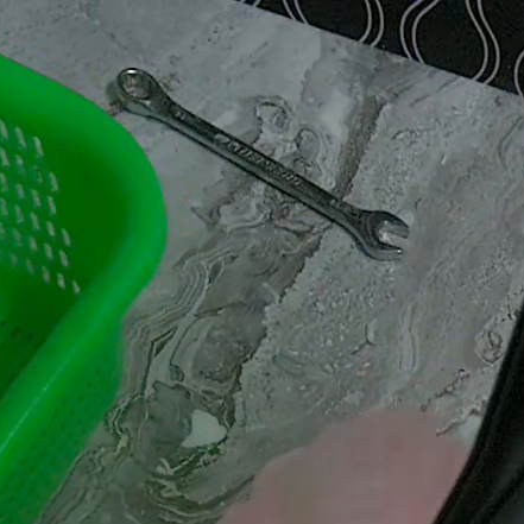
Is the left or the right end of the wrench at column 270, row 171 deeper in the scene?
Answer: The left end.
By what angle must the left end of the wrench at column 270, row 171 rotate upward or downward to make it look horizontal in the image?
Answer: Turn it downward by 30°.
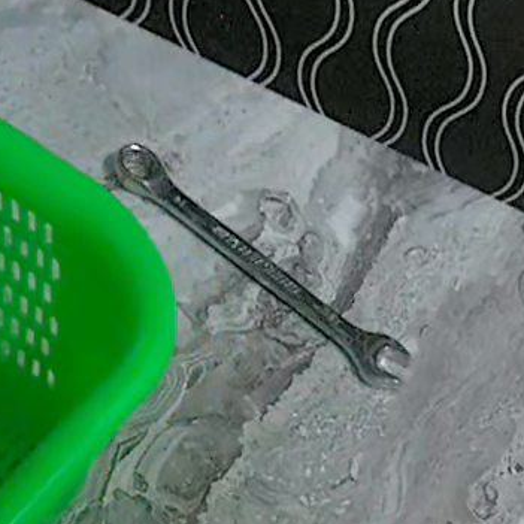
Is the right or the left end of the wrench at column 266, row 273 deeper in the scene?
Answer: The left end.
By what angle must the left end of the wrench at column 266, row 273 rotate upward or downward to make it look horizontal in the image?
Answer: Turn it downward by 38°.
